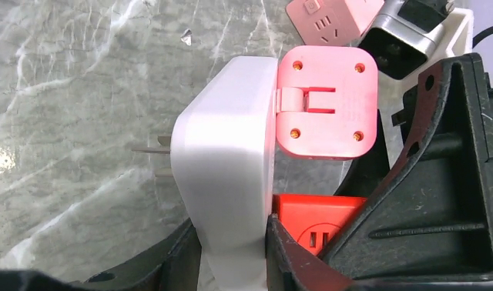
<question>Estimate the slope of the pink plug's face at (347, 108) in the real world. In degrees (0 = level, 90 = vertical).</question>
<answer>43°.</answer>
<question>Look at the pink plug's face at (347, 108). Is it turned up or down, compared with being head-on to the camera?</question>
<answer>Up.</answer>
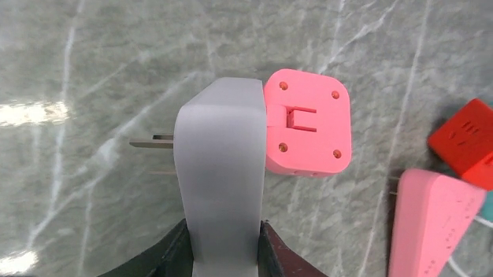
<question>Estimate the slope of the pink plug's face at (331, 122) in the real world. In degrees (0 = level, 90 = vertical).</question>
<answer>20°.</answer>
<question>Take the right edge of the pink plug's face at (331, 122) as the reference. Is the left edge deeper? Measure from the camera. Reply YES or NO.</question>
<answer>NO</answer>
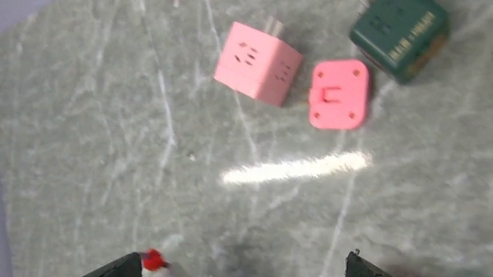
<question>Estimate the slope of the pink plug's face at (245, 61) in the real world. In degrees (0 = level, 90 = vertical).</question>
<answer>1°.</answer>
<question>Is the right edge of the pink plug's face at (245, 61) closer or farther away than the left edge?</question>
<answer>Closer.</answer>
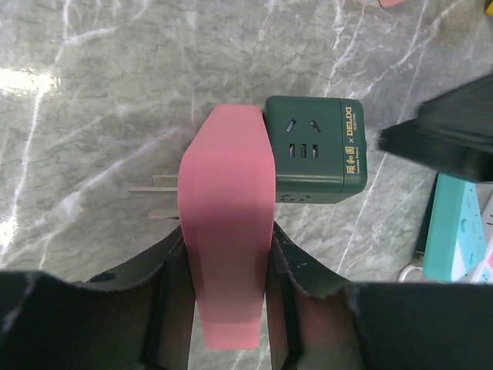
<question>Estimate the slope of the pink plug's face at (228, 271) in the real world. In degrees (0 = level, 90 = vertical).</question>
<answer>37°.</answer>
